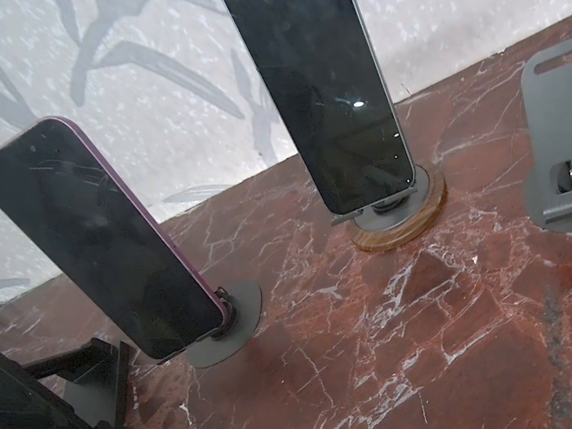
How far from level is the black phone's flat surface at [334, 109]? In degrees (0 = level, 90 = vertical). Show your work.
Normal (right, down, forward): (-0.35, 0.35, -0.87)
Up: (-0.59, -0.67, -0.46)
Result: 68°
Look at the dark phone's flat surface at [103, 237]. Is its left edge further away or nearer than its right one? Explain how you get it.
Normal (right, down, forward): (-0.19, 0.19, -0.96)
Result: Further away
